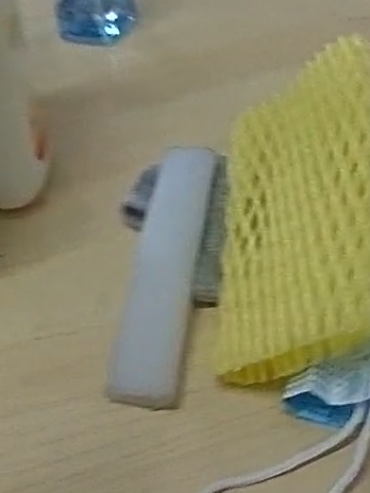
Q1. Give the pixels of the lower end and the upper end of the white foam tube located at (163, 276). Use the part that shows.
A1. (137, 405) and (186, 146)

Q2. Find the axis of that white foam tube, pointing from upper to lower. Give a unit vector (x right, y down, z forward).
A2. [-0.13, 0.82, -0.56]

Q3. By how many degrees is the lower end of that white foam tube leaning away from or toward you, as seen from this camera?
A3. toward by 32°

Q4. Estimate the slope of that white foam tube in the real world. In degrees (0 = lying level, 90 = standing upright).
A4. 8°

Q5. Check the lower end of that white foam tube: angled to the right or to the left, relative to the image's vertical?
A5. left

